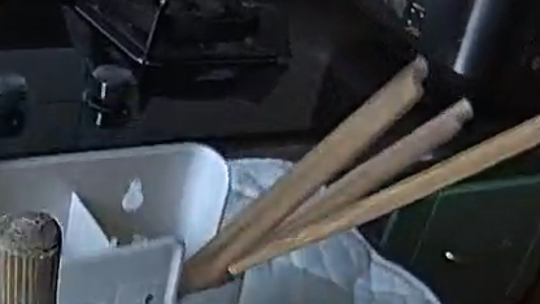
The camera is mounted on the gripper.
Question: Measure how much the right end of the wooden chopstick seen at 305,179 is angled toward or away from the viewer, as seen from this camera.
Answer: 8° toward

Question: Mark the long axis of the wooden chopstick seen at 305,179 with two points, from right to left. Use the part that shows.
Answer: 429,66 and 177,289

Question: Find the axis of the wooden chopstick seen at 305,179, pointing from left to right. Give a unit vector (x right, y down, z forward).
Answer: [0.74, -0.66, -0.15]

